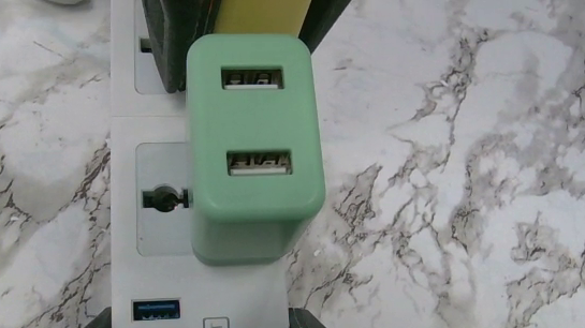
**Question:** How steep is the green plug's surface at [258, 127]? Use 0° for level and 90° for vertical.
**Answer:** 13°

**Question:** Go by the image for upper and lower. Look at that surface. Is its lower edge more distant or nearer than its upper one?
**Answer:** Nearer

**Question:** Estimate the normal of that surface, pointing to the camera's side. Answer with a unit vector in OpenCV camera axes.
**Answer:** [0.19, -0.39, -0.90]

